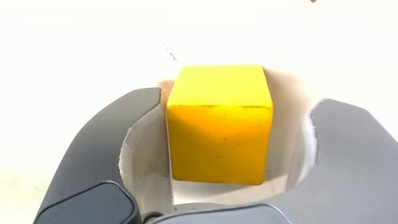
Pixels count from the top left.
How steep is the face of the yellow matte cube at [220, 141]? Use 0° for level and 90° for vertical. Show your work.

Normal (right, down, forward): x=-0.07, y=0.41, z=-0.91
Up: x=-0.09, y=0.50, z=-0.86
Result: 6°.

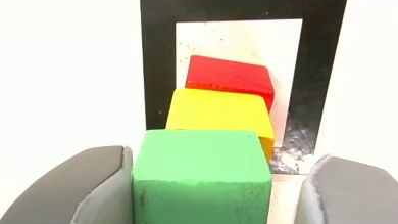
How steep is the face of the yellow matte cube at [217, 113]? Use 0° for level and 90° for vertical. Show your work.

Normal (right, down, forward): x=0.06, y=-0.89, z=-0.44
Up: x=-0.02, y=0.40, z=-0.92
Result: 87°.

